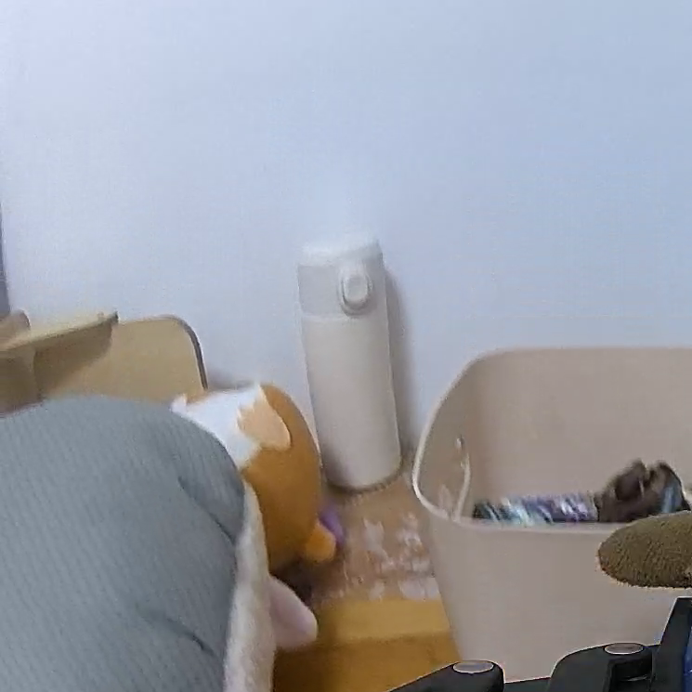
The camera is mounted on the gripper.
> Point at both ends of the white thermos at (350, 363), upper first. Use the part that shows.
(339, 237) and (369, 489)
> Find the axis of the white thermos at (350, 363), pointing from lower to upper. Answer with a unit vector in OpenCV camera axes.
x=-0.13, y=-0.93, z=-0.33
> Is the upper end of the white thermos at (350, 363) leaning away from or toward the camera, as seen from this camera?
toward
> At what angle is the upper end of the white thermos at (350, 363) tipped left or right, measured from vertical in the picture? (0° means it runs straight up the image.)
7° left
